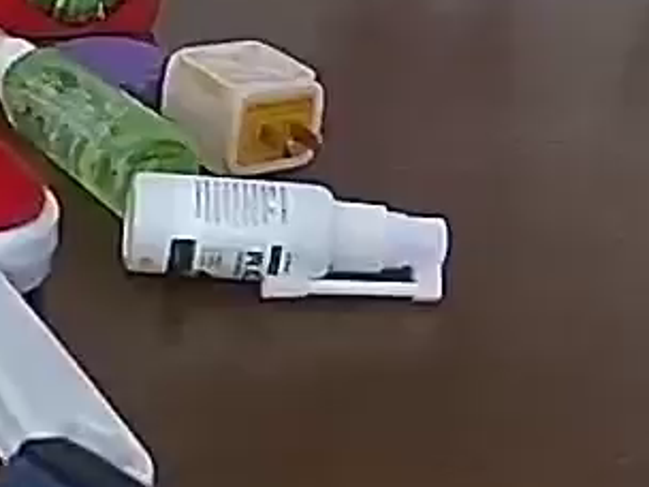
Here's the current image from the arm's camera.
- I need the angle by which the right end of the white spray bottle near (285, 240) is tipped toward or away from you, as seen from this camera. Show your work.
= Ends: right (446, 272); left (124, 208)
Axis, left to right (right, down, forward): [0.93, 0.19, 0.31]
Result: Away from me by 17 deg
